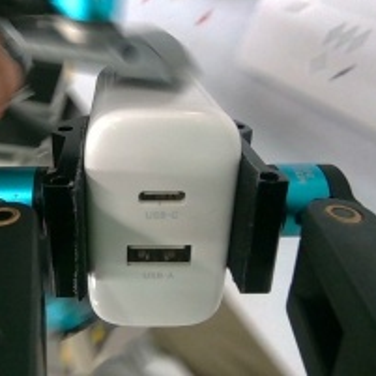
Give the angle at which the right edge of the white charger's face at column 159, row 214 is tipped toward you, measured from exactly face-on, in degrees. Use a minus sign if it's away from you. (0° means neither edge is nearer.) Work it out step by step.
Normal (right, down, forward): x=0.17, y=0.37, z=-0.91
Result: -7
